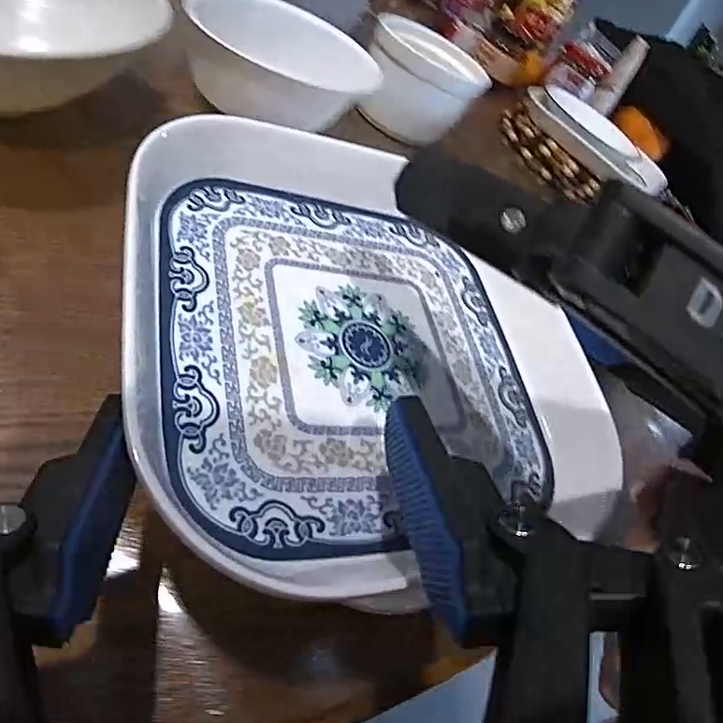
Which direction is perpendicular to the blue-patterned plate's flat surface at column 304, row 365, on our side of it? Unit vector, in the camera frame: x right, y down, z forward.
[0.51, -0.49, -0.71]

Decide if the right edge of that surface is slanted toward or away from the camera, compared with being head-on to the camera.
Away

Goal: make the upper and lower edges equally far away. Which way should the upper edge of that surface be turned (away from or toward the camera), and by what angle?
Turn it 32° toward the camera

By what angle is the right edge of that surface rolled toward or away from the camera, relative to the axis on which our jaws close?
23° away

